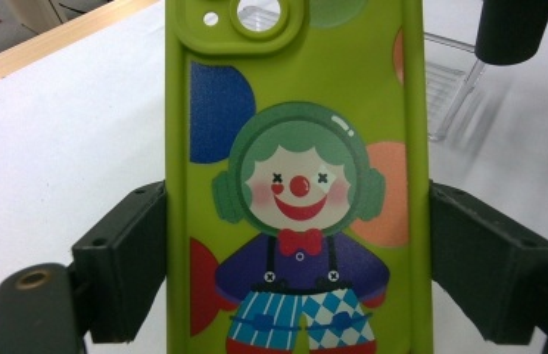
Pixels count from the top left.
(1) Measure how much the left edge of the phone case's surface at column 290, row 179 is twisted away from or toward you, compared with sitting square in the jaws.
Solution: 0°.
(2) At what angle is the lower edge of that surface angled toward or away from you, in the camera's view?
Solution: Toward by 1°.
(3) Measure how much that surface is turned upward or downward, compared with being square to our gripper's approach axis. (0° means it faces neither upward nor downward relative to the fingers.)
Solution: Up by 19°.
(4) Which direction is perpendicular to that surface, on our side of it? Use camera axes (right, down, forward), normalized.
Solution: [0.02, -0.02, -1.00]
